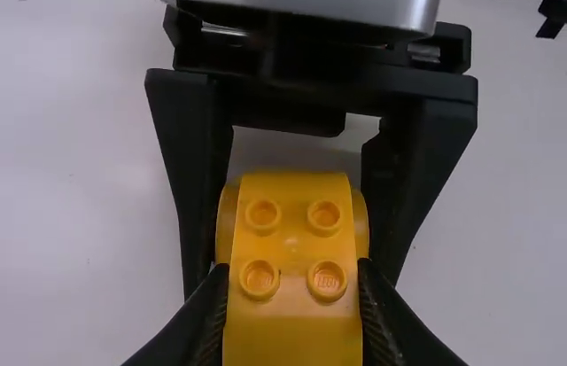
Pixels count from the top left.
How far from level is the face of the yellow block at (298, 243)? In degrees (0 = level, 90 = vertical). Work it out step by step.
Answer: Normal (right, down, forward): [-0.01, -0.53, -0.85]
Up: [0.06, -0.49, -0.87]
Result: 4 degrees
